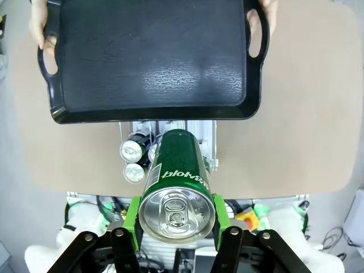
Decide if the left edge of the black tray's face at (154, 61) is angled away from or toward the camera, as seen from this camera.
away
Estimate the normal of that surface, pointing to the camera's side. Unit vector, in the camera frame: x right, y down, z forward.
x=-0.10, y=0.32, z=-0.94
